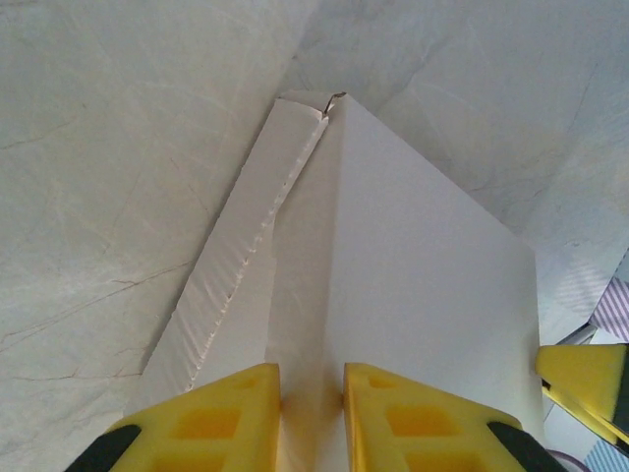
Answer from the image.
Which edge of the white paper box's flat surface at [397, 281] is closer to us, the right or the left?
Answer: The left edge
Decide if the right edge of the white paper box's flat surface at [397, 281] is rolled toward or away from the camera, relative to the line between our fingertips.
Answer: Away from the camera
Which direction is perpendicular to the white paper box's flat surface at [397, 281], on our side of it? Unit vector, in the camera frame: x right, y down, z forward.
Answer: (0.71, -0.08, -0.70)
